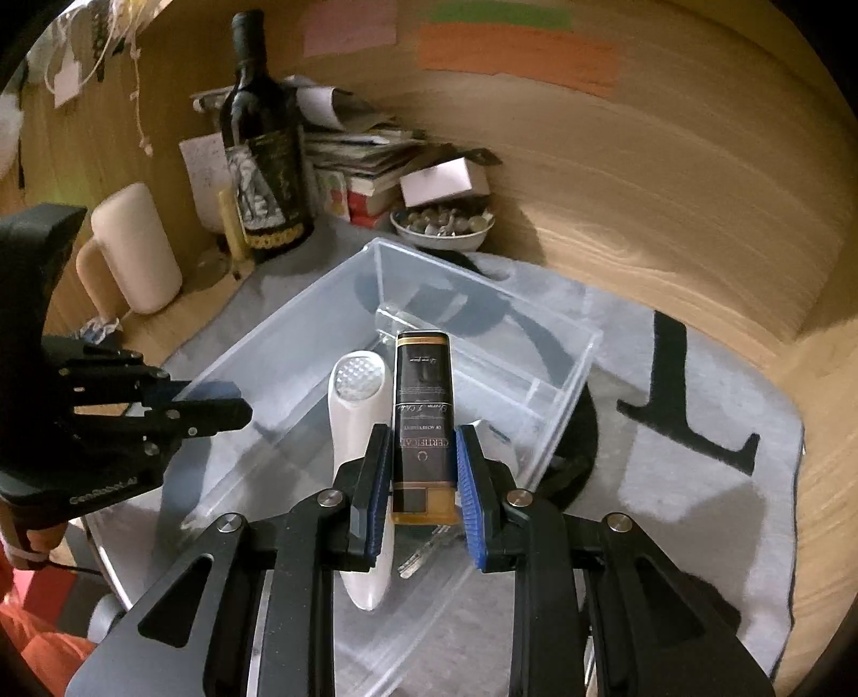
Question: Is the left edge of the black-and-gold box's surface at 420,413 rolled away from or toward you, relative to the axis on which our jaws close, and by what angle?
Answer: away from me by 2°

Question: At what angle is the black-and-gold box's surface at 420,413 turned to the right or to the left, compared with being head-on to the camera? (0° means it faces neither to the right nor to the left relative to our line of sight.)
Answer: to the left by 2°

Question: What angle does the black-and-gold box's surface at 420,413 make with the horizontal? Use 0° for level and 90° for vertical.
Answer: 5°

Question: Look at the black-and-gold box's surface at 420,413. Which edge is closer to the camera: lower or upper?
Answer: the lower edge

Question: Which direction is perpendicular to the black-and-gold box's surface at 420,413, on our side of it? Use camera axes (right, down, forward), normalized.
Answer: (-0.01, -0.59, -0.81)

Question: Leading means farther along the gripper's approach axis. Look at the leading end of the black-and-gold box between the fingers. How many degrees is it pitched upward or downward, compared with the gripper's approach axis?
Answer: upward by 41°

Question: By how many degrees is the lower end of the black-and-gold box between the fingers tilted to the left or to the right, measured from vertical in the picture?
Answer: to the right by 2°

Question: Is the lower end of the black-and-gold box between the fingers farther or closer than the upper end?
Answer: closer

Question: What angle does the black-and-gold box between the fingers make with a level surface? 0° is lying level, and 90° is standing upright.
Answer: 5°

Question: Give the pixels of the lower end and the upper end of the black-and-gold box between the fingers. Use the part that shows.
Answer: 427,526 and 420,330

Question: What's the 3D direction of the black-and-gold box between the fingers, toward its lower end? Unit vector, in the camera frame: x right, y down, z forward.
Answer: (0.05, 0.81, -0.59)

